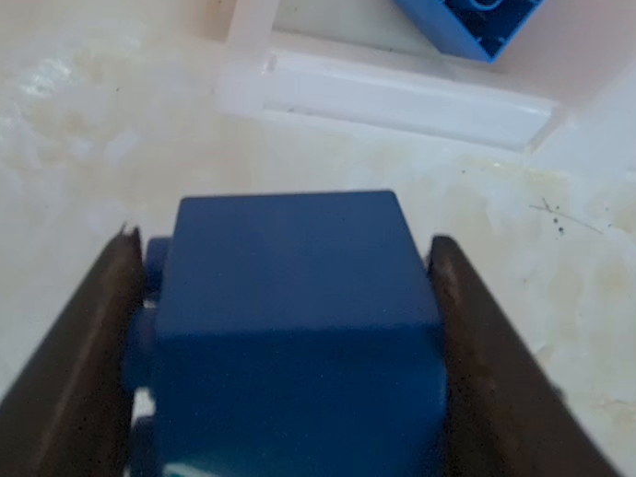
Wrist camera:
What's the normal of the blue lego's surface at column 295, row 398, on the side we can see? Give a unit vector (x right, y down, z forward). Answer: [0.10, 0.47, -0.88]
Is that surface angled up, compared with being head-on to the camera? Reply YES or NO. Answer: NO
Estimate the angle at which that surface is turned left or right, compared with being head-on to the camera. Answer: right by 5°
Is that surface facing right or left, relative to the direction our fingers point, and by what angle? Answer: right by 2°
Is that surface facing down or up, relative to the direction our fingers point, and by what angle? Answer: up by 25°
